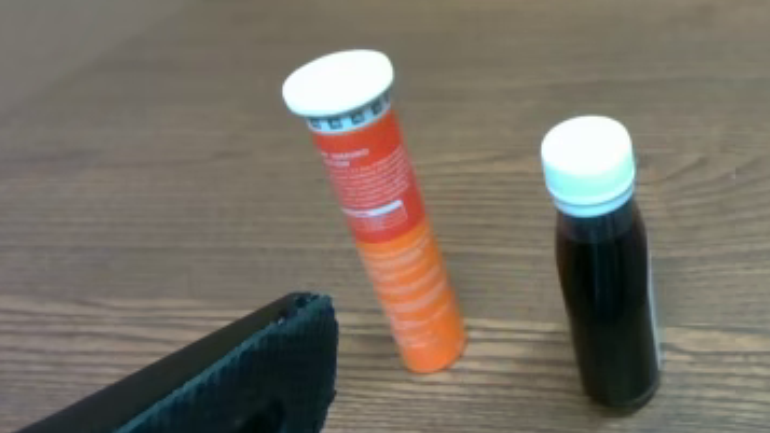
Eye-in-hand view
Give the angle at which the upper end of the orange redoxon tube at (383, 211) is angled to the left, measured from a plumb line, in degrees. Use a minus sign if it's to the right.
1
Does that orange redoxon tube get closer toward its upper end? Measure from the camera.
Yes.
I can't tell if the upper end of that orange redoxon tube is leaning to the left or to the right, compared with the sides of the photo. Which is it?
Left.
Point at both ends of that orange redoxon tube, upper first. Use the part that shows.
(323, 56) and (445, 367)
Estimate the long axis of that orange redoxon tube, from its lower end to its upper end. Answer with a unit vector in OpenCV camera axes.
(-0.30, -0.74, -0.61)
